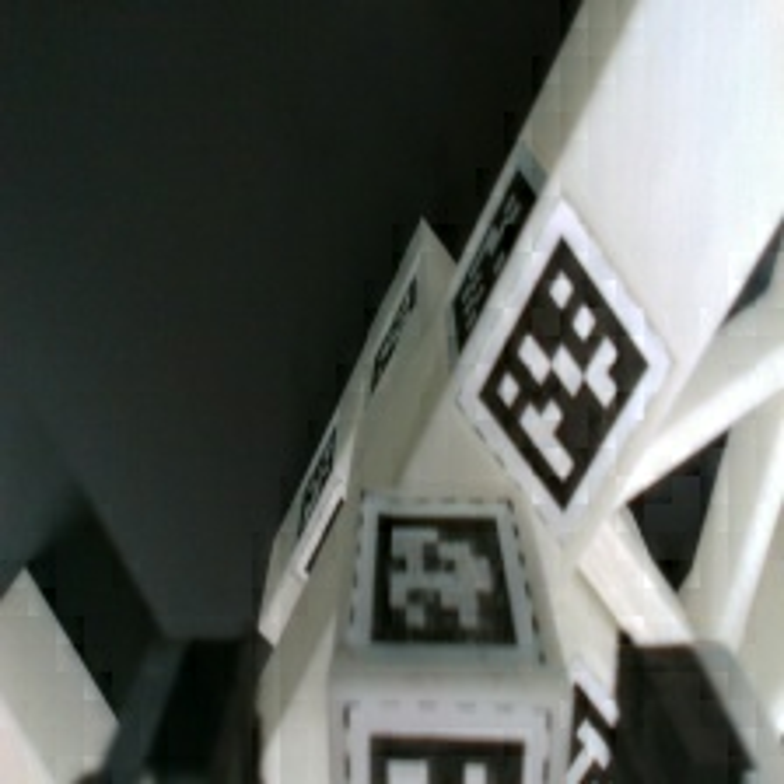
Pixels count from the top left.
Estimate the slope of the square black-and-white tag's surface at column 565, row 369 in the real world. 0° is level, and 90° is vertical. 2 degrees
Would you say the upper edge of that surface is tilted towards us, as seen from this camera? Yep
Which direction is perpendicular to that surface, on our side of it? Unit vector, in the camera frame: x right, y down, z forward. x=-0.06, y=0.34, z=-0.94
